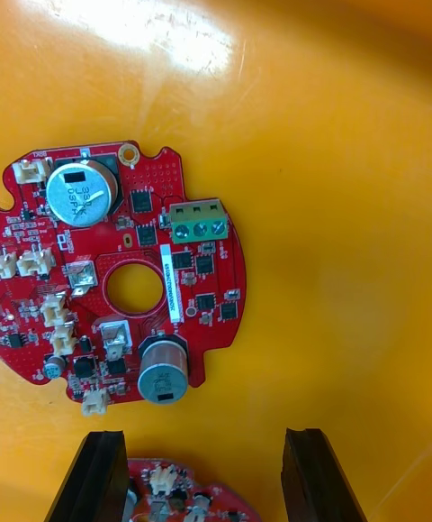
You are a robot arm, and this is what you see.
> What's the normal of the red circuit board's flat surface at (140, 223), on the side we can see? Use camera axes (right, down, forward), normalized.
[0.12, 0.33, -0.94]
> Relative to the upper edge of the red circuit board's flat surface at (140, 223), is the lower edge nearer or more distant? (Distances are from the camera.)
more distant
